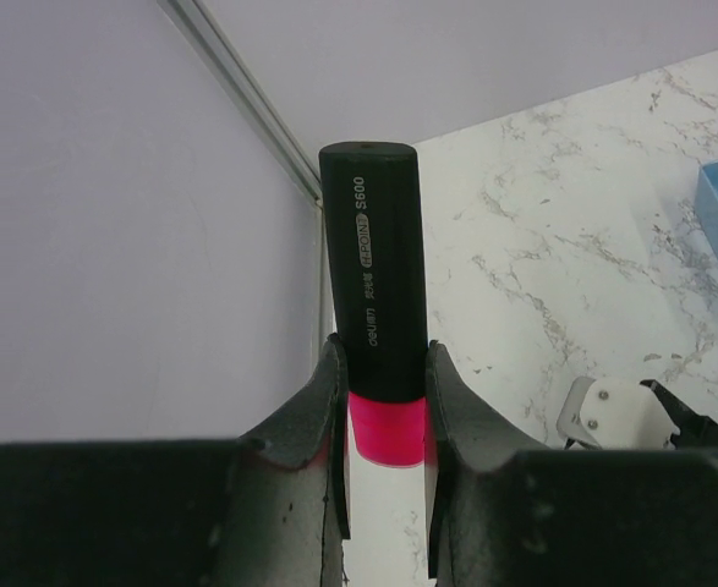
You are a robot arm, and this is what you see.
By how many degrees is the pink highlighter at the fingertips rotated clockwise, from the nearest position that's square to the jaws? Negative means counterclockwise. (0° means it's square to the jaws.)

-3

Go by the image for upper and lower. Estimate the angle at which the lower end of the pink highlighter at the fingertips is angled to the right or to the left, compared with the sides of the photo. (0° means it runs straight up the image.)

5° to the right

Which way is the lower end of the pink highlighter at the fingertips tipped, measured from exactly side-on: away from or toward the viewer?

away from the viewer

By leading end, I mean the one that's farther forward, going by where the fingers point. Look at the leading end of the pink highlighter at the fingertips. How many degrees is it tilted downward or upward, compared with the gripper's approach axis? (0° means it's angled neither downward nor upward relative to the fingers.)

66° upward

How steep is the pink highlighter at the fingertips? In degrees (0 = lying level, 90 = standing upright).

53°

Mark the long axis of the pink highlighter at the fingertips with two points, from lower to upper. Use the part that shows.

column 393, row 467 and column 367, row 141

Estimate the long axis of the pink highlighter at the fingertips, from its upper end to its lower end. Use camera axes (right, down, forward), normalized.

(0.09, 0.90, 0.43)

